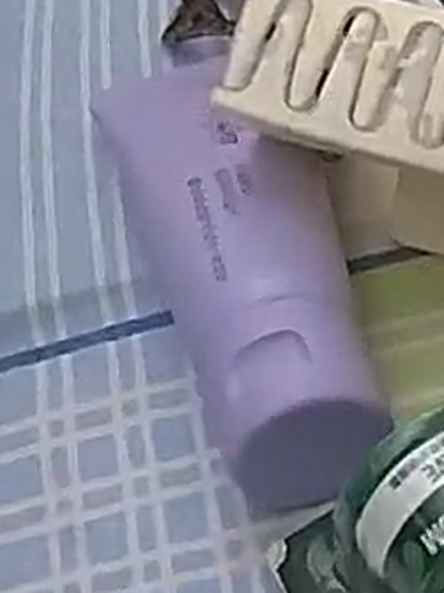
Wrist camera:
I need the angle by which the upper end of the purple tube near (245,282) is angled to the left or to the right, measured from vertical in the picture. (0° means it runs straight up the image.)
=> 22° left.
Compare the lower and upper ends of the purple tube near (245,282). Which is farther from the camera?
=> Upper.
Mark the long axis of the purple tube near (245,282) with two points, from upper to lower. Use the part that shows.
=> (158,66) and (335,497)
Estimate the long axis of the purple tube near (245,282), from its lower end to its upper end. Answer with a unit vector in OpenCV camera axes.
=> x=-0.26, y=-0.65, z=0.71
